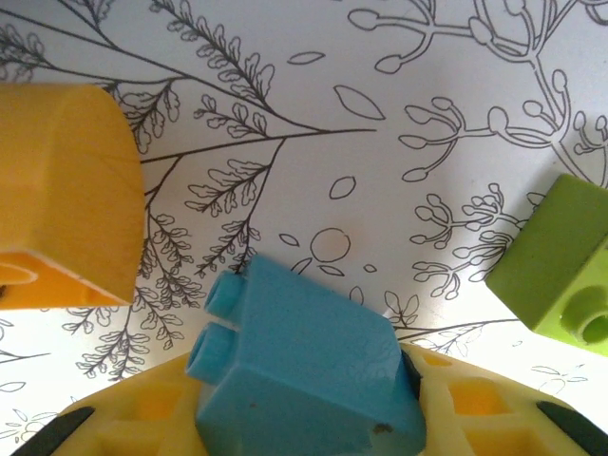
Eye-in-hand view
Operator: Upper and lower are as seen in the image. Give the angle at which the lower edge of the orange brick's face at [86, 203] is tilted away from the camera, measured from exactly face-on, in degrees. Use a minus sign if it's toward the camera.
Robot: -2
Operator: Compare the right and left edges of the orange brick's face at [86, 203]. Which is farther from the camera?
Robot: right
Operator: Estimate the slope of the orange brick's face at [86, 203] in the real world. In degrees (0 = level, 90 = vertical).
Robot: 89 degrees
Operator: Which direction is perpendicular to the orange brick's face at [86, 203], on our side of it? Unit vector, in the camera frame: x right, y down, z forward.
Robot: (1.00, -0.01, 0.09)
